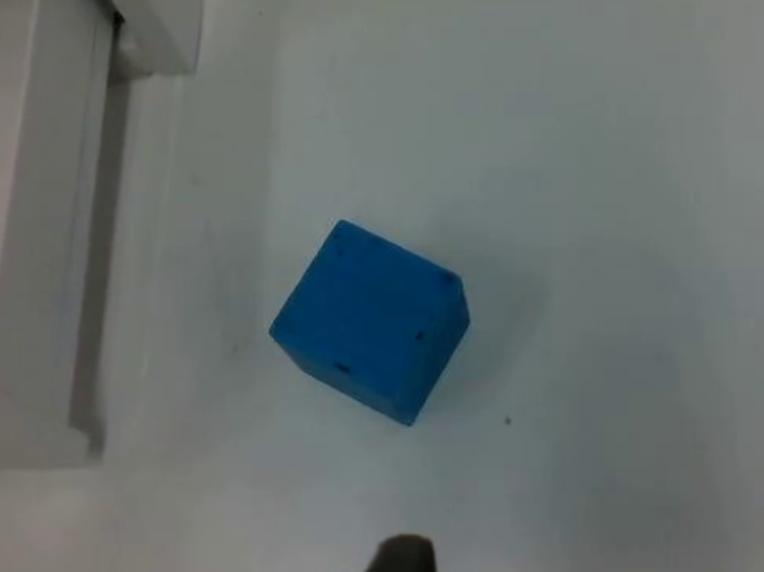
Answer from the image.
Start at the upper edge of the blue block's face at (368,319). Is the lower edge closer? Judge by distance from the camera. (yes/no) Yes
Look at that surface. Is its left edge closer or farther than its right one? Farther
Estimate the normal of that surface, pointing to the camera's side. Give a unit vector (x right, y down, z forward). x=-0.16, y=-0.37, z=-0.91
